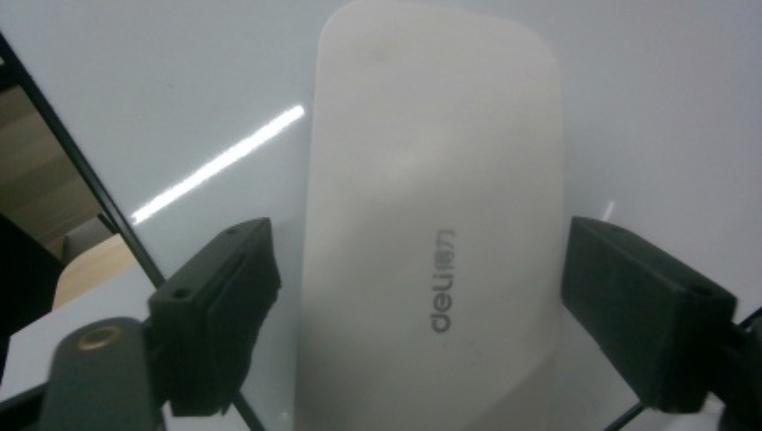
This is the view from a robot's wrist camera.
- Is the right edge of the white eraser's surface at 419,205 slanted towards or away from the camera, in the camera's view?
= Away
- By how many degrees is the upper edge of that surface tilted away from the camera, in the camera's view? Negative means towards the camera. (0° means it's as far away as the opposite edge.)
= 6
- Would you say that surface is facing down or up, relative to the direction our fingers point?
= Up
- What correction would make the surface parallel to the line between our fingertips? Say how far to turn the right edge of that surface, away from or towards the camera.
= Turn it towards the camera by 5°
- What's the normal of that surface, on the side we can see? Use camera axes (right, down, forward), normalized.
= x=0.09, y=-0.08, z=-0.99
